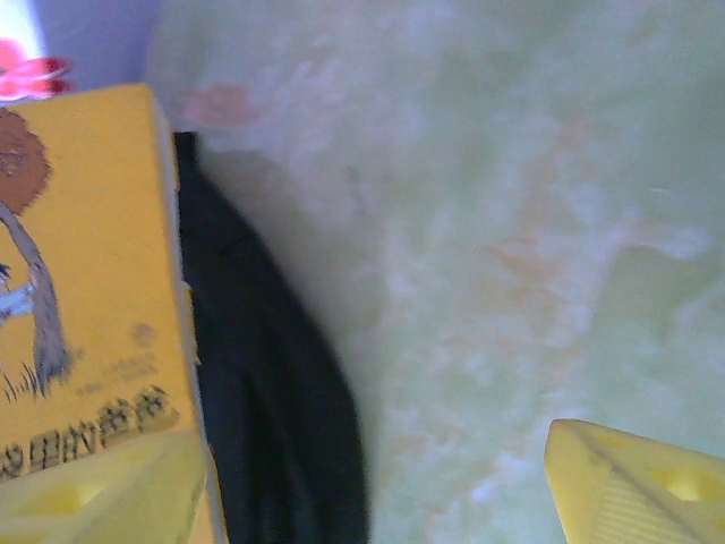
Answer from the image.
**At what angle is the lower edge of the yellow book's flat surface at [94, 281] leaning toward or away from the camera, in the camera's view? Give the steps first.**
Normal (right, down, forward): [-0.02, -0.07, -1.00]
Result: 3° toward the camera

